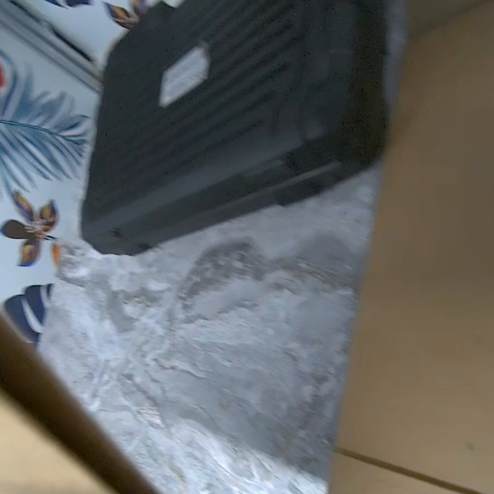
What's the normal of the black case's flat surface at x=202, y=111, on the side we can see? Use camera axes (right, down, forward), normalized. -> [-0.61, -0.34, -0.72]
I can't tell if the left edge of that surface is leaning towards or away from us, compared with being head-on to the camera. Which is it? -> Away.
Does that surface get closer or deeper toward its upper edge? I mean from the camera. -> Deeper.
